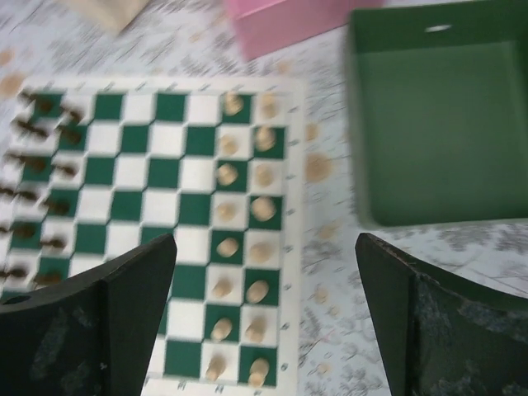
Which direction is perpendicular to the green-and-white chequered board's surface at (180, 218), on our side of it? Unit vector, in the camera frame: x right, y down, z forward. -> [-0.09, -0.16, -0.98]
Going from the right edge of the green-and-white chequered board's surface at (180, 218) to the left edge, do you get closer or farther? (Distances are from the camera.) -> farther
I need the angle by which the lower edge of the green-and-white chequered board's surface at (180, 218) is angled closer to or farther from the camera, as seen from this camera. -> closer to the camera by 6°
